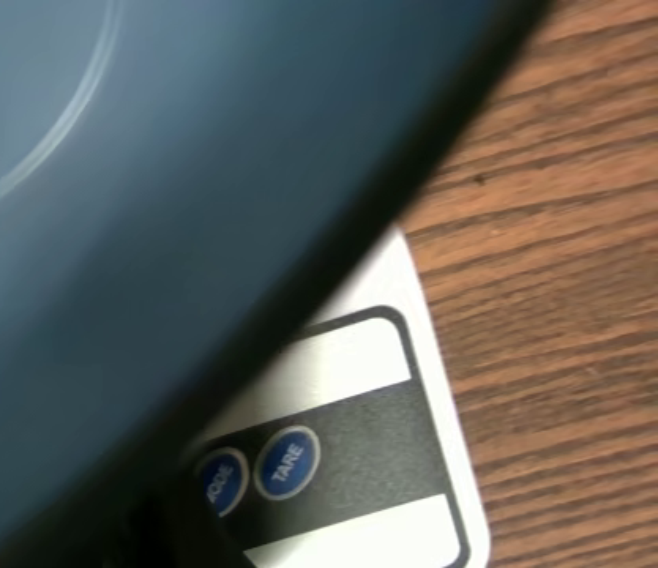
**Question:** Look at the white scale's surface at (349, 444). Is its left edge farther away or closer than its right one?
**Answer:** closer

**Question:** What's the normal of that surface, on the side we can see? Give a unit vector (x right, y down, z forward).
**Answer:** x=0.29, y=0.06, z=-0.96

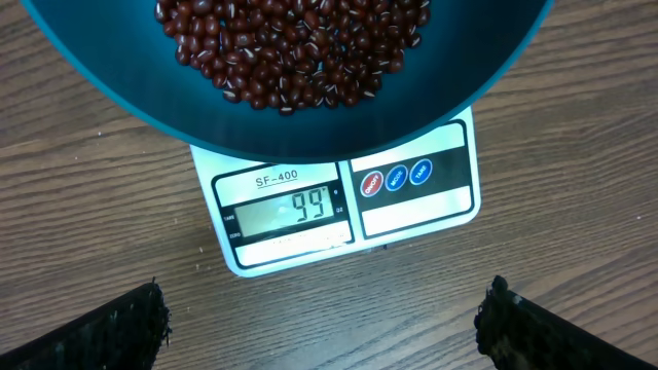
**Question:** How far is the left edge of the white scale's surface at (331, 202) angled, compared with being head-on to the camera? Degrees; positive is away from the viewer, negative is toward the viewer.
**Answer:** -7

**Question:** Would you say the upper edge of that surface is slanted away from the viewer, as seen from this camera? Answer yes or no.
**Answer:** no

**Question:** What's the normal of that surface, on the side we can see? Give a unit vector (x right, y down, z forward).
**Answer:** x=0.10, y=0.22, z=-0.97

